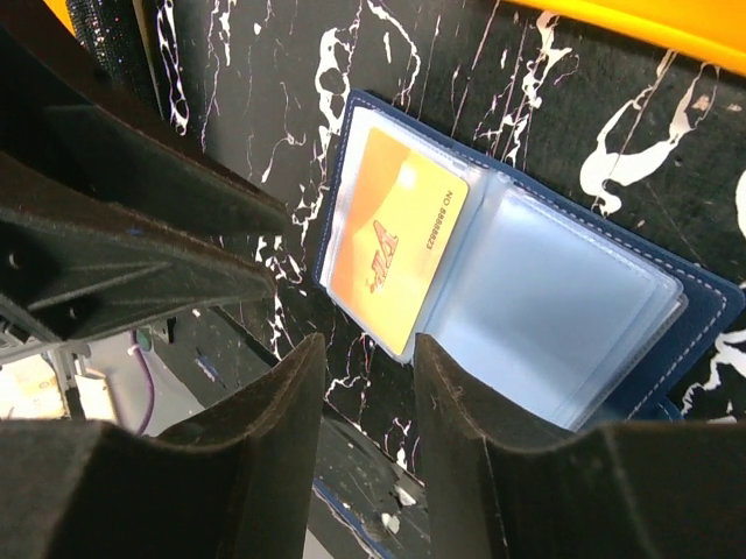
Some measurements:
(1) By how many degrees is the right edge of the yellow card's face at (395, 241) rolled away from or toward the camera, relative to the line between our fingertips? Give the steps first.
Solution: Normal (right, down, forward): (-0.72, 0.22, -0.66)
Line between the fingertips: (1.00, 0.00, 0.00)
Result: toward by 46 deg
